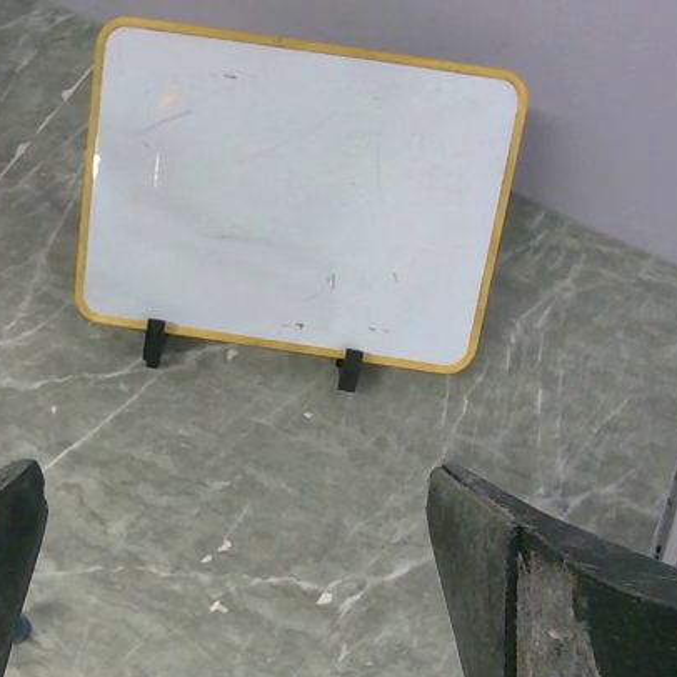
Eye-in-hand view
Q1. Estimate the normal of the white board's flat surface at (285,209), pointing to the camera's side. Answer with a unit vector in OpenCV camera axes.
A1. (0.07, 0.13, -0.99)

